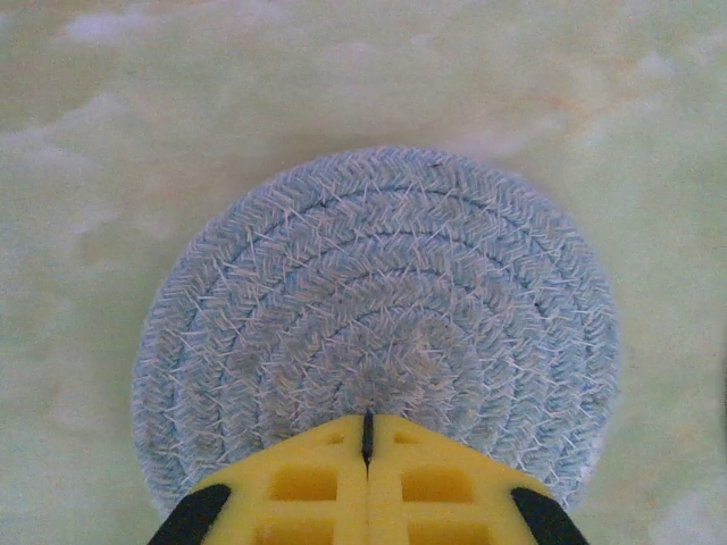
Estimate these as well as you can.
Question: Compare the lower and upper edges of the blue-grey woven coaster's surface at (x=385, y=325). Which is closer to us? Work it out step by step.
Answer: Normal (right, down, forward): [0.11, 0.19, -0.98]
Result: upper

